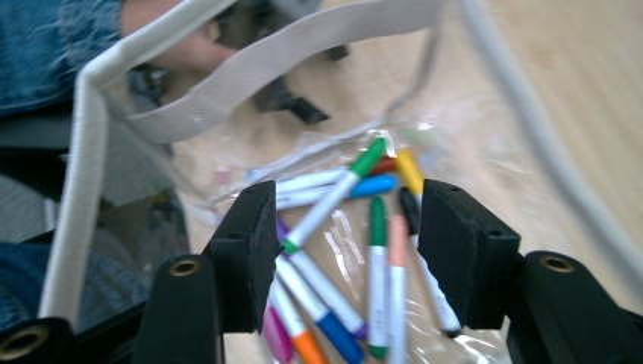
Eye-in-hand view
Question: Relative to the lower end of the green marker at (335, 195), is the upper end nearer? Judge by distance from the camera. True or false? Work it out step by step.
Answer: Ends: upper (385, 140); lower (285, 250)
Axis, lower to upper (right, down, forward): [0.67, -0.72, 0.16]
Result: False

